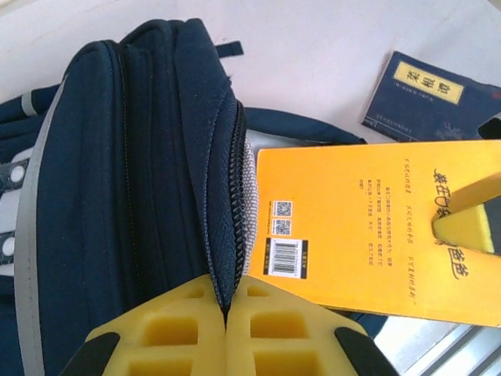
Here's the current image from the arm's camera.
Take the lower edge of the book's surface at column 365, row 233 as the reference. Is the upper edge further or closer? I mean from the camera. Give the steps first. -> Normal (right, down, forward): x=-0.33, y=-0.32, z=-0.89
Result: further
